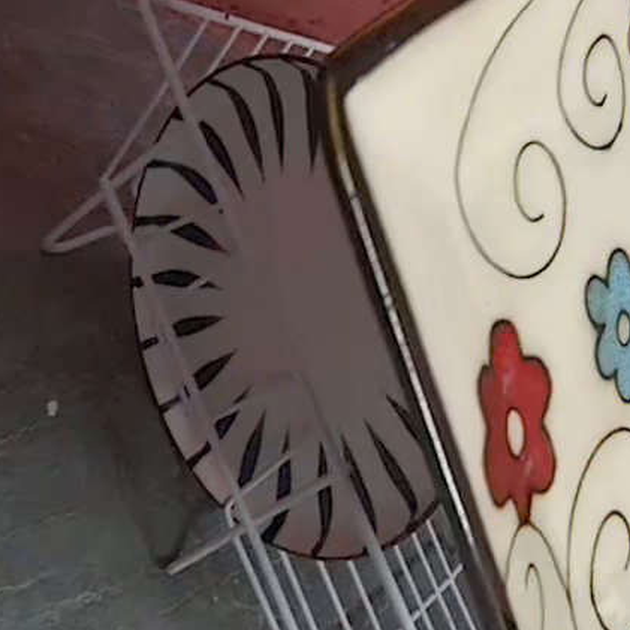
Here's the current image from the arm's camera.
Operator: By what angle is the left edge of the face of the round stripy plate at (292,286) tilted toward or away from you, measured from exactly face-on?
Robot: away from me by 44°
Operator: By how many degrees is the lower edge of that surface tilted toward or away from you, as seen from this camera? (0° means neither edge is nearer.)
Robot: away from me by 14°
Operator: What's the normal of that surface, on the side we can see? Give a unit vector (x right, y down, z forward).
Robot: x=-0.67, y=0.20, z=-0.72
